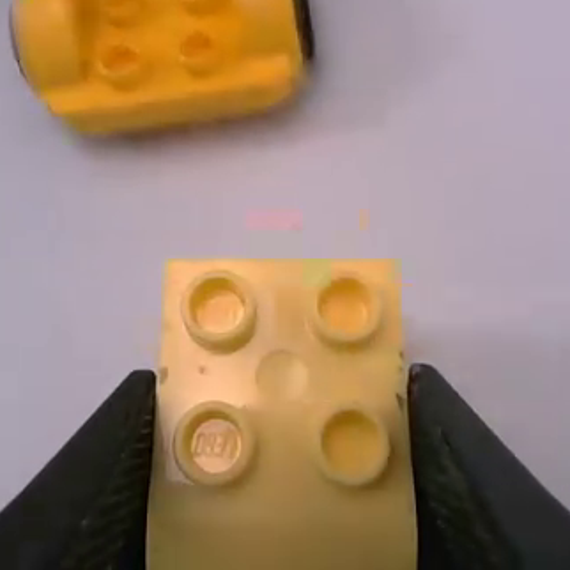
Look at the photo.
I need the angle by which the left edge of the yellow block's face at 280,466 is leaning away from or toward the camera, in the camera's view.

0 degrees.

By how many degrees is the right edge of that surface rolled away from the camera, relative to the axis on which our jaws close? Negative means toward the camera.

0

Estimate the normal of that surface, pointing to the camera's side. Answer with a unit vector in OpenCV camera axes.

(0.00, -0.21, -0.98)

